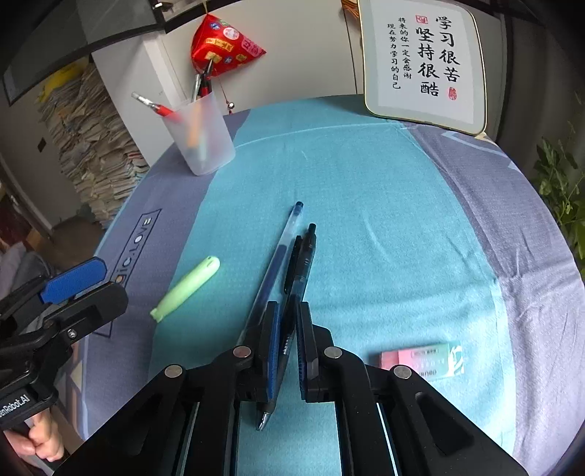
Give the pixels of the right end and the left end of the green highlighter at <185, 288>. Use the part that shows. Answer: <218, 258> and <153, 318>
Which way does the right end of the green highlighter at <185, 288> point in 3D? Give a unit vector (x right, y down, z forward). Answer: [0.69, -0.63, 0.35]
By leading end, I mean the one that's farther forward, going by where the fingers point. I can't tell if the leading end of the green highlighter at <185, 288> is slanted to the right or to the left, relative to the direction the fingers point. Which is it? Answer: right
